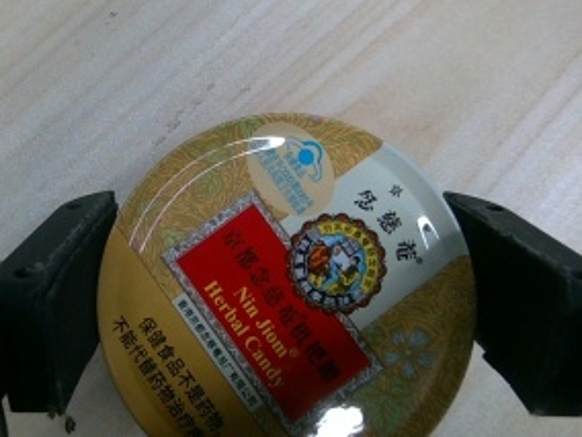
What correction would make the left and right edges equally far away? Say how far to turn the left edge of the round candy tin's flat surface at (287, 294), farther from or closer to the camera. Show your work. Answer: Normal (right, down, forward): x=0.12, y=-0.05, z=-0.99
Result: Turn it farther from the camera by 6°
